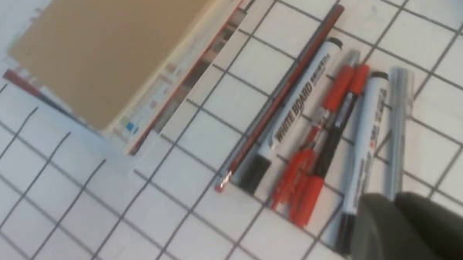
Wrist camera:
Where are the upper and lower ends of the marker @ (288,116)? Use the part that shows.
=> (335,37) and (245,190)
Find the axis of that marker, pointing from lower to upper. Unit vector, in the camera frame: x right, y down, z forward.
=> [0.51, -0.86, 0.10]
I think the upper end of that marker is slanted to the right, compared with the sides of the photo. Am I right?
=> Yes
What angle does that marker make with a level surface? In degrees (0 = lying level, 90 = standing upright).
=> 2 degrees
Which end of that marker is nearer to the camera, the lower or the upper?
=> Lower
